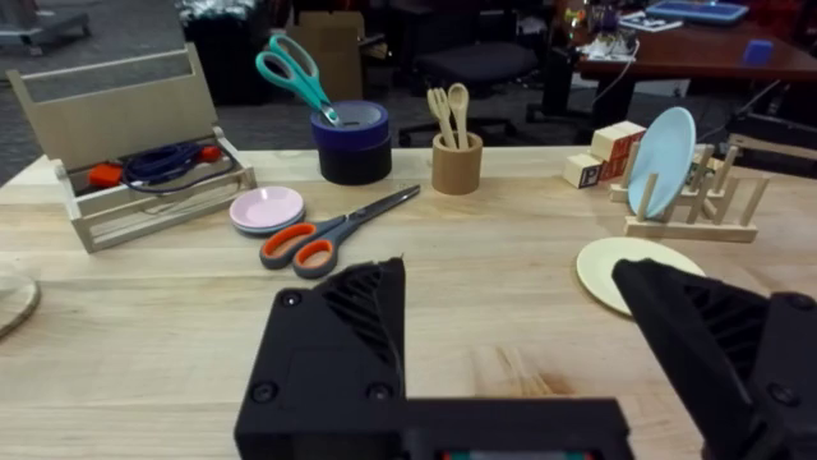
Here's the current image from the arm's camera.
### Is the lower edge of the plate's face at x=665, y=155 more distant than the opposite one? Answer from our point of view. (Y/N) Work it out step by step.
Normal (right, down, forward): (-0.98, -0.18, -0.05)
Result: N

